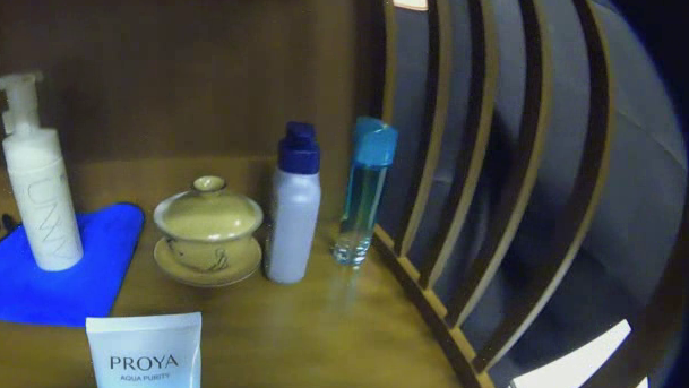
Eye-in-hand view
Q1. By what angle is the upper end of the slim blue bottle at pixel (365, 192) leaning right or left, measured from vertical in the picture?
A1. Right by 12°.

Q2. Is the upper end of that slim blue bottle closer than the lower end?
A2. Yes.

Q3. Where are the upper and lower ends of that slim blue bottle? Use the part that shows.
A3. (377, 118) and (346, 265)

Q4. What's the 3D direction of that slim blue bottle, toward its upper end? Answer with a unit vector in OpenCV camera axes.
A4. (0.16, -0.88, -0.44)

